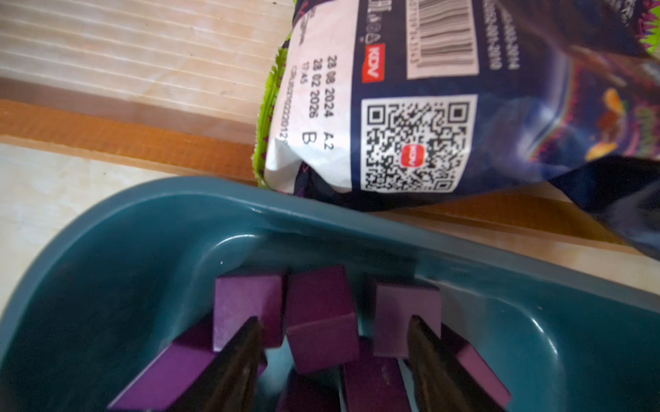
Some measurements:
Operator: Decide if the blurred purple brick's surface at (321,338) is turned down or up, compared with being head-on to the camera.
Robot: Down.
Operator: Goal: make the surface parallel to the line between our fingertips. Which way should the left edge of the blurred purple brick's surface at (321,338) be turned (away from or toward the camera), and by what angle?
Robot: Turn it away from the camera by 7 deg.
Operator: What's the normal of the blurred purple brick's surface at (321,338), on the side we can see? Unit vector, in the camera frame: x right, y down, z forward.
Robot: x=0.11, y=0.27, z=-0.96
